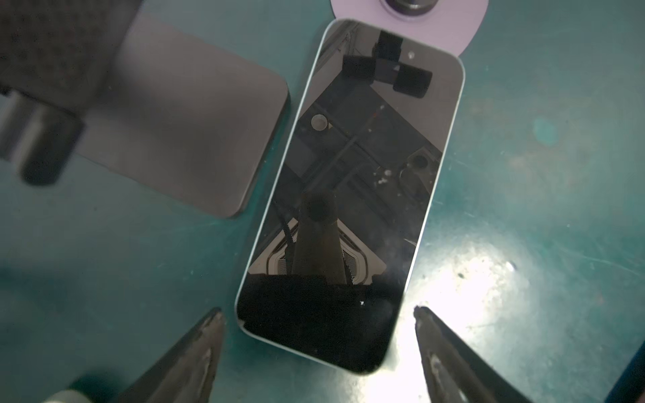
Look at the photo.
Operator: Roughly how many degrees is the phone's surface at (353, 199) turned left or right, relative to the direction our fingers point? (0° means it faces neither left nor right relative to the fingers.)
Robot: 2 degrees right.
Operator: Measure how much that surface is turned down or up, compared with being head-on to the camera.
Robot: 4 degrees up.
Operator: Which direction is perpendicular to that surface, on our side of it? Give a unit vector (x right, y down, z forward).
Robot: [0.05, -0.06, -1.00]
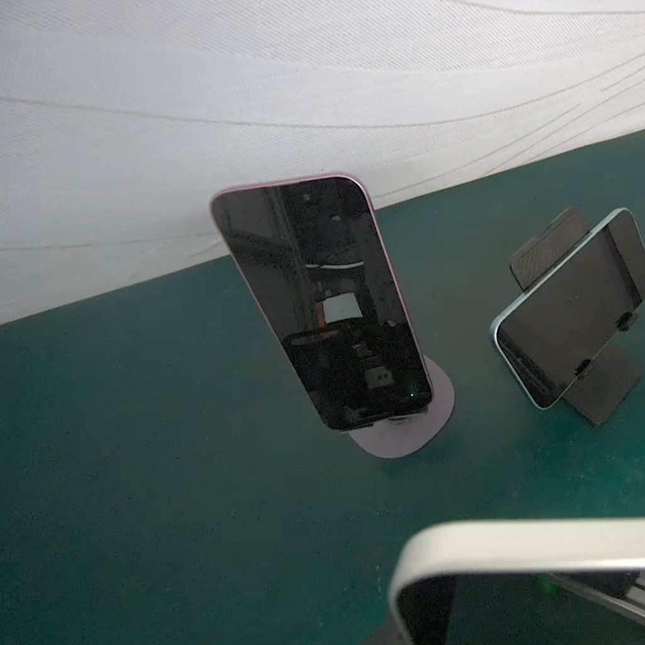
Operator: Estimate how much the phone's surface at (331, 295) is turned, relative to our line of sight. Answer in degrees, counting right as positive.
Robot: -10
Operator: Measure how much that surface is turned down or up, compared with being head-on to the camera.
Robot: 24 degrees down.
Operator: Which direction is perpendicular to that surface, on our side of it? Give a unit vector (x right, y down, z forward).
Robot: [-0.16, 0.45, -0.88]
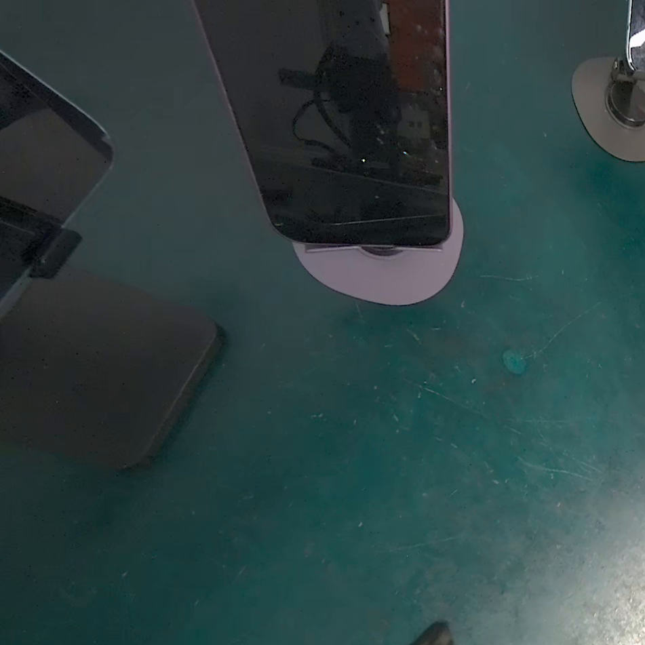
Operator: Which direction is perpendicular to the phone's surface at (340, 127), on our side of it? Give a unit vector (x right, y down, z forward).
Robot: [-0.06, 0.72, -0.69]
